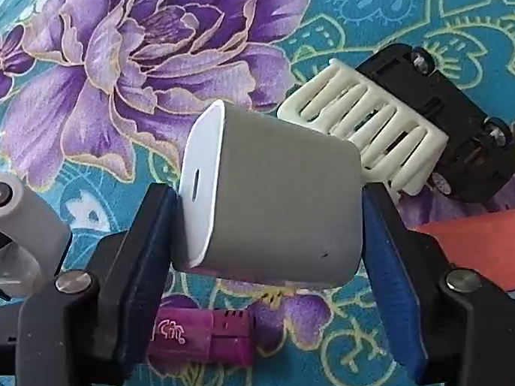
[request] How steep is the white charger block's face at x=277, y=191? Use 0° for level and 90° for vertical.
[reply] 34 deg
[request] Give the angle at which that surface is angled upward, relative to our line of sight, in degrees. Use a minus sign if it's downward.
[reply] 16
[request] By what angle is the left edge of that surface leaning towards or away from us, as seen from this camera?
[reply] 22 deg towards us
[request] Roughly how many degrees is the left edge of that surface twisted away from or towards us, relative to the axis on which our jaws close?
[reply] 19 deg towards us
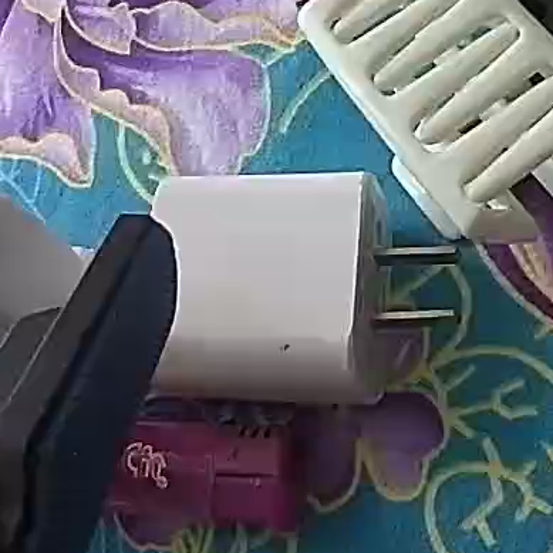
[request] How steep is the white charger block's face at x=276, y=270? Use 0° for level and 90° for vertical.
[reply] 4 deg
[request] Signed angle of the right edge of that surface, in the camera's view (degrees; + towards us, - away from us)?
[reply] 22
